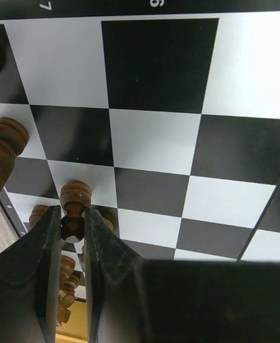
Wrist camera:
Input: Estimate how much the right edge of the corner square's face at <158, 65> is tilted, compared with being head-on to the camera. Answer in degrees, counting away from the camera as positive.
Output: -6
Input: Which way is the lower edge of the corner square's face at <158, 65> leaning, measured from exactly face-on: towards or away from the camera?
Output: Away from the camera.
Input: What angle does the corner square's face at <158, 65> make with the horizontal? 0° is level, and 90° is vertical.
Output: 0 degrees.
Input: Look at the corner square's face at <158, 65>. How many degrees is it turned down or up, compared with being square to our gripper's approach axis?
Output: 1 degree down.
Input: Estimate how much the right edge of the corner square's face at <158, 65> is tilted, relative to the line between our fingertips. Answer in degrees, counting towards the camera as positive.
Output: 16
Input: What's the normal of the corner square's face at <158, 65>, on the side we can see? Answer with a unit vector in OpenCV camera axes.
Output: x=-0.14, y=0.74, z=-0.65
